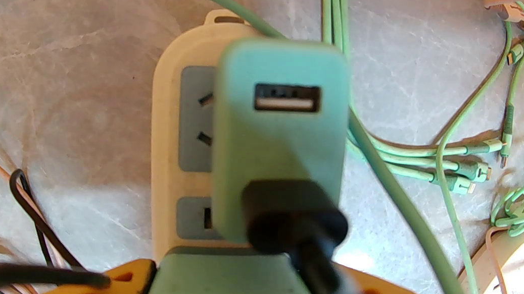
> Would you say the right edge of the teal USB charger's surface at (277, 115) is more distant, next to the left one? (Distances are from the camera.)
yes
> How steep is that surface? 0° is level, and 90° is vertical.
5°
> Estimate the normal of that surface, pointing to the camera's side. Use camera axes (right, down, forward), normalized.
[0.13, 0.19, -0.97]
